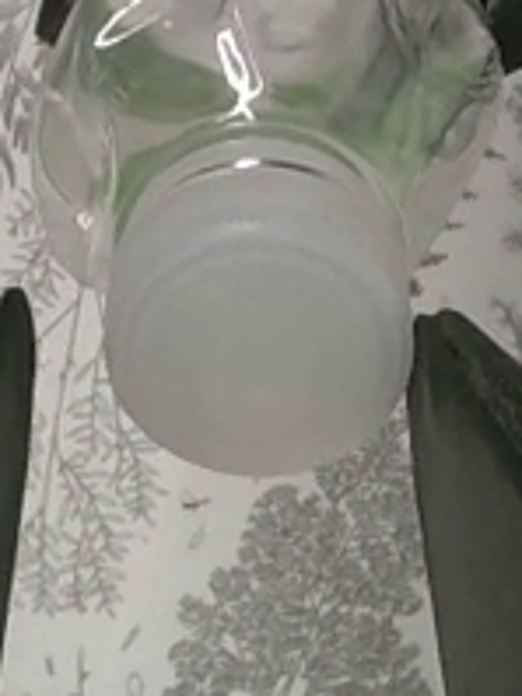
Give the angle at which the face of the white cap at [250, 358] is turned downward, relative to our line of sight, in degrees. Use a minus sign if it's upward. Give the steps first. Normal (right, down, forward): x=0.02, y=0.53, z=-0.85
Result: 33
